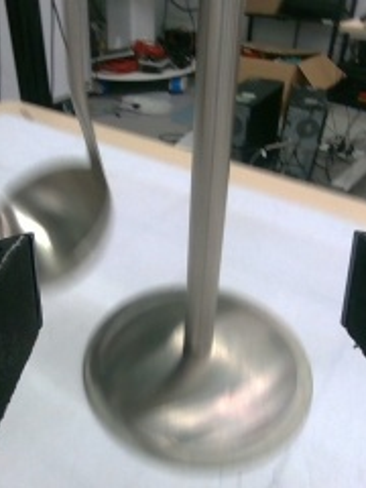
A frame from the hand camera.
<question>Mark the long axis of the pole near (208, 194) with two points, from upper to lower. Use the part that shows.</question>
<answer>(221, 0) and (196, 370)</answer>
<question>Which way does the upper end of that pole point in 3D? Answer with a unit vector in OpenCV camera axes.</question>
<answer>(0.03, -0.84, -0.54)</answer>
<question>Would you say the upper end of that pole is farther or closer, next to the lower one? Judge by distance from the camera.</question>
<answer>Closer</answer>
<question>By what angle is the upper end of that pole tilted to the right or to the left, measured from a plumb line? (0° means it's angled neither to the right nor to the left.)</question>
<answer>1° to the left</answer>
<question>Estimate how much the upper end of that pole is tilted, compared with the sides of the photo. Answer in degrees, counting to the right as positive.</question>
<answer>4</answer>
